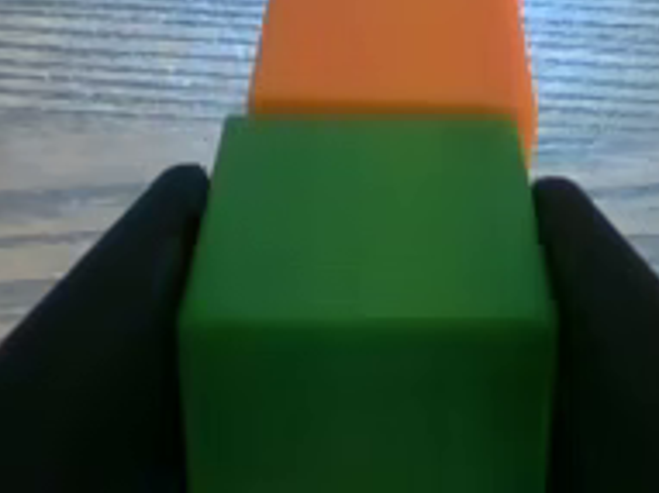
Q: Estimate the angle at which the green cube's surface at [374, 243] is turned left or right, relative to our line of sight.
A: 0°
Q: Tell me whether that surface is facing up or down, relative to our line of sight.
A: Up
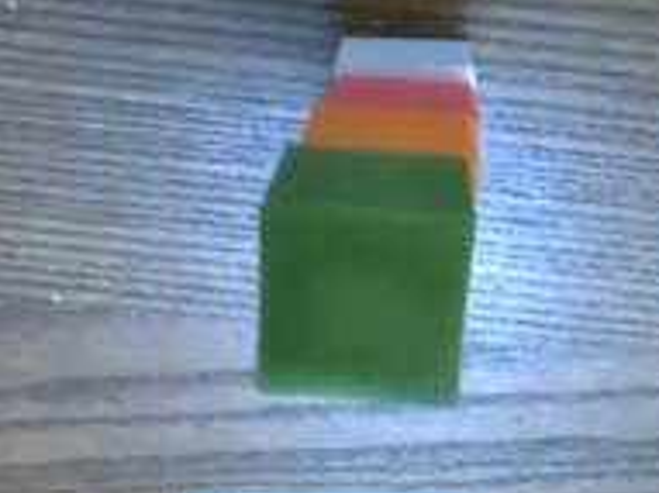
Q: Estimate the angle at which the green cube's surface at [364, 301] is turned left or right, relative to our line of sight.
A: 2° left
